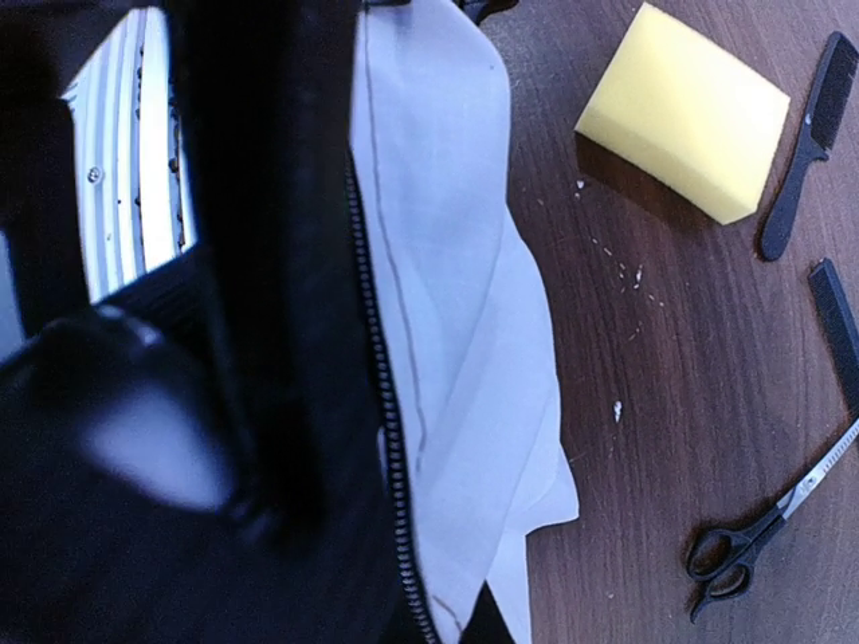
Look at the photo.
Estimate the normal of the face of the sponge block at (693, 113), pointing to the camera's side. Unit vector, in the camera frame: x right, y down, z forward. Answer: [-0.12, 0.02, -0.99]
